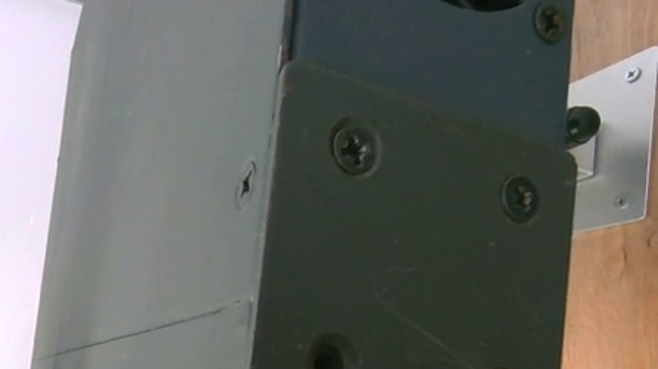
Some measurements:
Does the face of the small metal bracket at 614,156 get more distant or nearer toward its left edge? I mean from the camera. more distant
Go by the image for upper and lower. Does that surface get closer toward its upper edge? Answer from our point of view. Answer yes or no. no
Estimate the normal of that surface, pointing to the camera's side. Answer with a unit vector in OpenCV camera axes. (-0.82, -0.24, -0.52)
